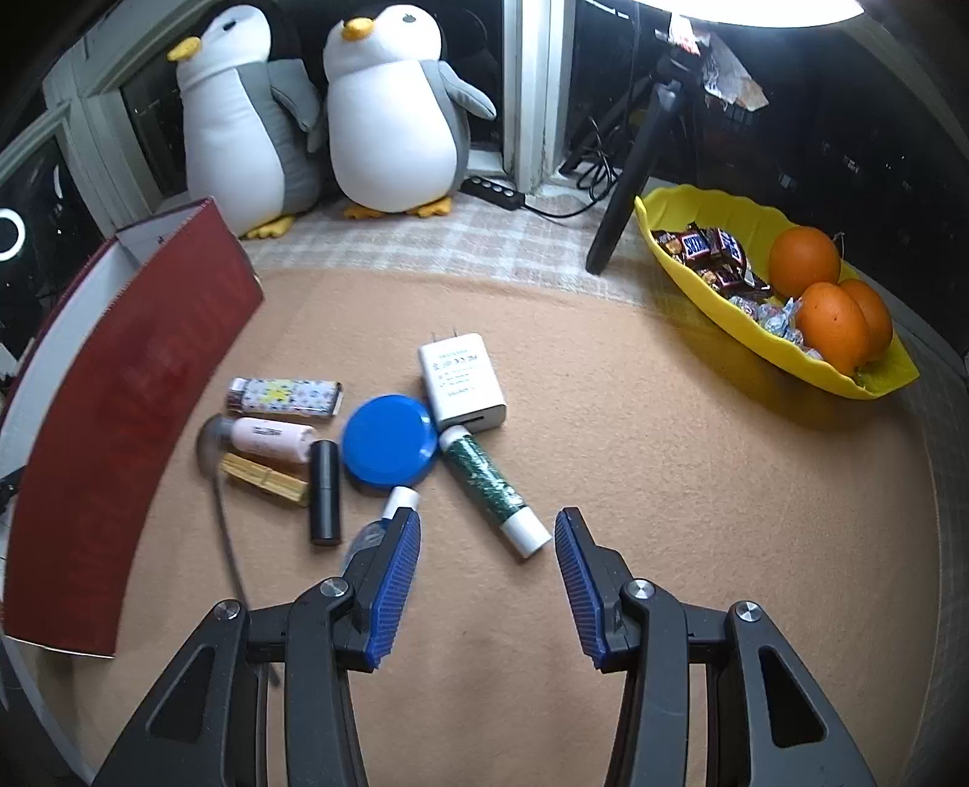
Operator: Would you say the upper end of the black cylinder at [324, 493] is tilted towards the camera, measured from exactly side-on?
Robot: no
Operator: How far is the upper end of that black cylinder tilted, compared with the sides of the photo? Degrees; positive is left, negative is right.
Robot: 0
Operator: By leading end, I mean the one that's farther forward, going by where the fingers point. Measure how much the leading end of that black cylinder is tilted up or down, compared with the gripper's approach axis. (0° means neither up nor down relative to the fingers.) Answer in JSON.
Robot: {"direction": "up", "degrees": 47}
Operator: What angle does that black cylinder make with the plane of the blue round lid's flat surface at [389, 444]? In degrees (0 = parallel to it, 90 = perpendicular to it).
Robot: 2°
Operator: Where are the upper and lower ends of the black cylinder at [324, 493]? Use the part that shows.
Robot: [325, 440] and [325, 546]
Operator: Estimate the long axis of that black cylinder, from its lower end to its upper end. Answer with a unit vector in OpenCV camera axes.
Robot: (-0.15, -0.84, 0.52)
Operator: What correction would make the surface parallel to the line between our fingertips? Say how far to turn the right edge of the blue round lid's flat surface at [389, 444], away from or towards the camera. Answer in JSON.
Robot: {"turn": "away", "degrees": 1}
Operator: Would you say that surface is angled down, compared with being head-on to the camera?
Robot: no
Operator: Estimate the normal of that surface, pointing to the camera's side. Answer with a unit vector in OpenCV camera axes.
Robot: (-0.03, -0.50, -0.87)
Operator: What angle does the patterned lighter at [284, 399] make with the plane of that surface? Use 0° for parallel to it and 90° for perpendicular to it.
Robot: 1°
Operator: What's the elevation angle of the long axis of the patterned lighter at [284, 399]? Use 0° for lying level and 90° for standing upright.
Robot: 1°
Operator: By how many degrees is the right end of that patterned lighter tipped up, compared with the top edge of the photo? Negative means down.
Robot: -2
